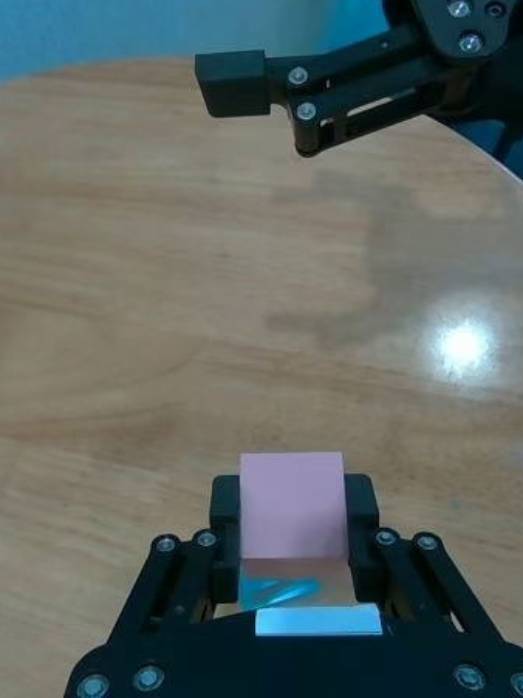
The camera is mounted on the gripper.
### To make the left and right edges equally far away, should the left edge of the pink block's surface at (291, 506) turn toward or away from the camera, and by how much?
turn it 1° toward the camera

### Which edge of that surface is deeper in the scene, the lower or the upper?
upper

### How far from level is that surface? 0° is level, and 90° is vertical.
1°

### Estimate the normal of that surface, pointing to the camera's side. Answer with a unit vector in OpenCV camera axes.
[-0.07, -0.51, -0.86]

